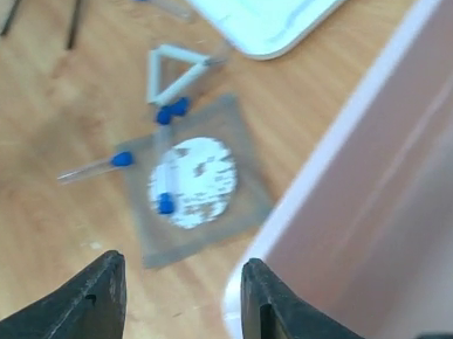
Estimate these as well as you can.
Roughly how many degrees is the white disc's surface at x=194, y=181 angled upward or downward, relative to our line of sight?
20 deg up.
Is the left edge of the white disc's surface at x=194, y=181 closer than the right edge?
No.
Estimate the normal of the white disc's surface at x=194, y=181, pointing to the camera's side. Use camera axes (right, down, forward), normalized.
x=-0.36, y=-0.33, z=-0.87
